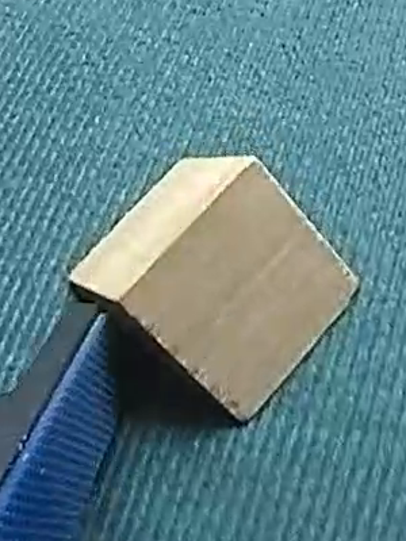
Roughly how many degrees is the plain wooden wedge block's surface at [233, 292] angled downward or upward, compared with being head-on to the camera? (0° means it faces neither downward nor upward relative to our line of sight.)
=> 11° down
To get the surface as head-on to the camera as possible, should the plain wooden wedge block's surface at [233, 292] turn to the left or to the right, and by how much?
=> turn it 29° left
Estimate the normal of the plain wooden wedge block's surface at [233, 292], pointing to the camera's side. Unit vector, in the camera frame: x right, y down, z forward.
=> (0.44, 0.15, -0.88)
